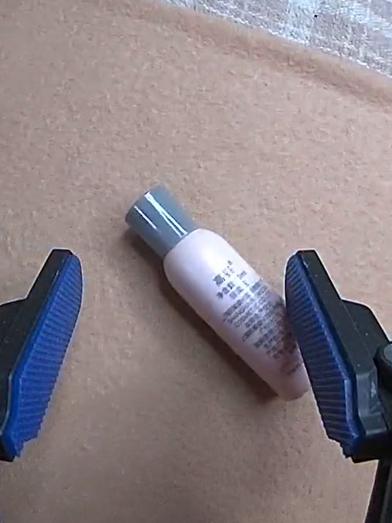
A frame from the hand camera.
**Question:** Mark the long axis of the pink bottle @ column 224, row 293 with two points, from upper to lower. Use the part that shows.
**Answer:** column 141, row 196 and column 310, row 388

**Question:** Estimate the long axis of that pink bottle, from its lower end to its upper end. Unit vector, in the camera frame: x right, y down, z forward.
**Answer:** x=-0.64, y=-0.75, z=0.14

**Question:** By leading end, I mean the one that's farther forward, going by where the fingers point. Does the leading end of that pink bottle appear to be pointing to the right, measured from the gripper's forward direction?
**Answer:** No

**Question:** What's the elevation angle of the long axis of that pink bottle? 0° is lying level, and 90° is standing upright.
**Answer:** 2 degrees

